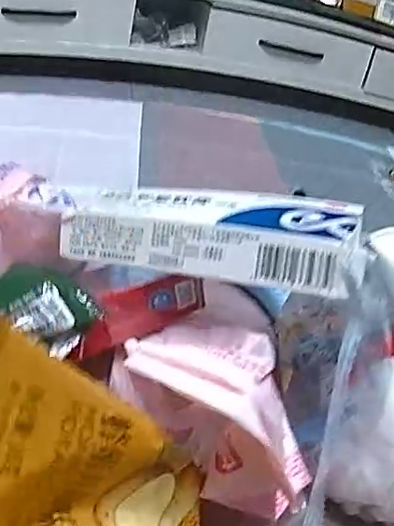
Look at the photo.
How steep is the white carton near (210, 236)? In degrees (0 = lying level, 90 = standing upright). 19 degrees
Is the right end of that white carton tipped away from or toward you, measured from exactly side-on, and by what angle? toward by 26 degrees
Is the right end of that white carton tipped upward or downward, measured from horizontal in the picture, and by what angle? down by 7 degrees
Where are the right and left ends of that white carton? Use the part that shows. (357, 257) and (61, 223)
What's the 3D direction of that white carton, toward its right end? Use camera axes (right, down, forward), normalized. [0.90, 0.12, -0.43]
